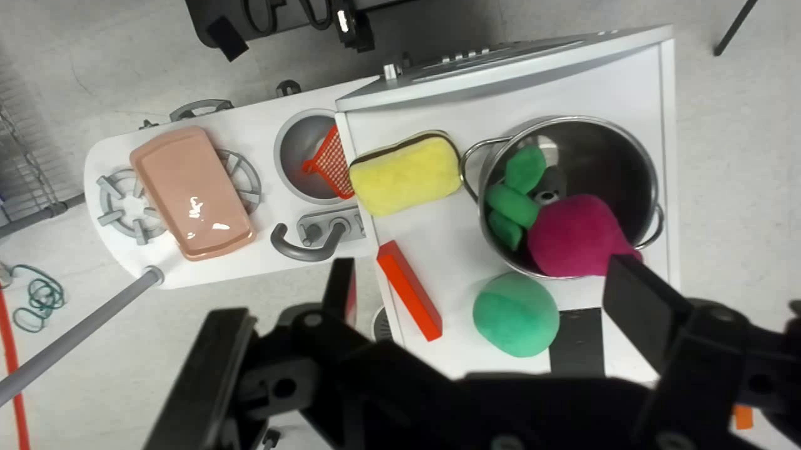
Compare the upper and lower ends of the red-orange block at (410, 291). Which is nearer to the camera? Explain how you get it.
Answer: Ends: upper (382, 245); lower (438, 338)
Axis, lower to upper (right, down, forward): x=-0.49, y=-0.85, z=-0.19
Result: Upper
